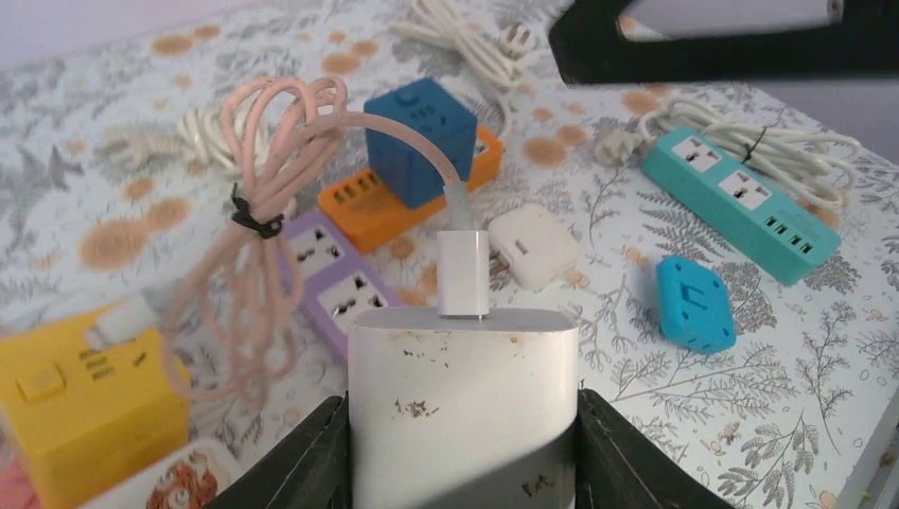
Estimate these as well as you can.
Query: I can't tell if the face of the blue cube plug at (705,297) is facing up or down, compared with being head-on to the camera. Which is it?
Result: up
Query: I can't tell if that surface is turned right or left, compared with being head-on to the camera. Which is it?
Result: right
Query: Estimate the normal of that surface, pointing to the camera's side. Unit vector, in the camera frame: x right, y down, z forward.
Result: [0.34, -0.51, -0.79]
